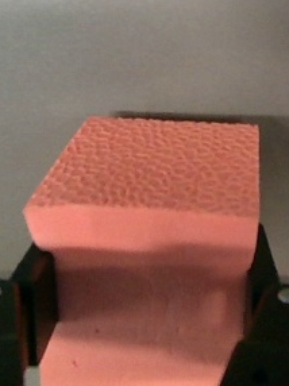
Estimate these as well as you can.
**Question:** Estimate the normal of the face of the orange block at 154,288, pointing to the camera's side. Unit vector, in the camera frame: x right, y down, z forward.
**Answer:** (-0.17, 0.52, -0.84)

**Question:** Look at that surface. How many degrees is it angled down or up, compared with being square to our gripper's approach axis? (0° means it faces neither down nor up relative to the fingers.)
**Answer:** down by 13°

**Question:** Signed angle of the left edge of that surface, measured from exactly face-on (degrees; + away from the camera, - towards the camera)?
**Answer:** 12

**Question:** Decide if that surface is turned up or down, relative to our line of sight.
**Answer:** down

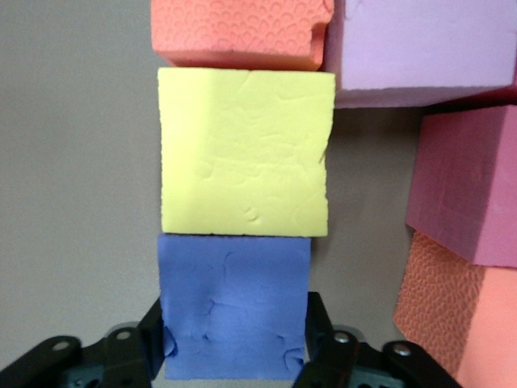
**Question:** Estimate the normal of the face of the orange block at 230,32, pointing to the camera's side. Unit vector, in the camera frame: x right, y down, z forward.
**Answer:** (0.01, 0.19, -0.98)

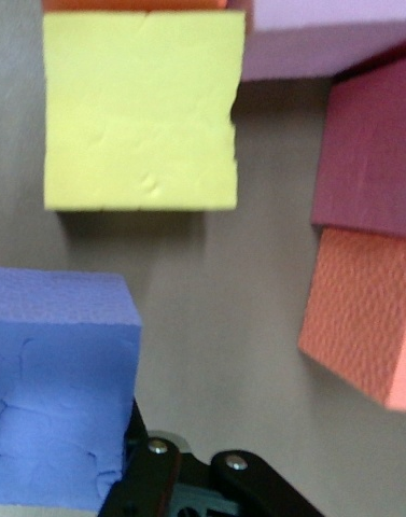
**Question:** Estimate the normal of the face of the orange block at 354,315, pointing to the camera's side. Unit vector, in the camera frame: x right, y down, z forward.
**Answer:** (-0.94, -0.10, -0.32)

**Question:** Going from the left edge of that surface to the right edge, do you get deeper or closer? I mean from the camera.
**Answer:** closer

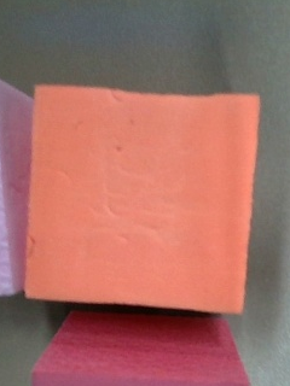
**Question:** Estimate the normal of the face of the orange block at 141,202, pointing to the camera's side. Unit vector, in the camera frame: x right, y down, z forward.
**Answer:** (-0.11, -0.04, -0.99)

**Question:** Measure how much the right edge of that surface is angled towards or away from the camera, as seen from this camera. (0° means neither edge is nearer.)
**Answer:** towards the camera by 7°

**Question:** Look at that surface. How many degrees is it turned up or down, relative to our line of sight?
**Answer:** up by 1°

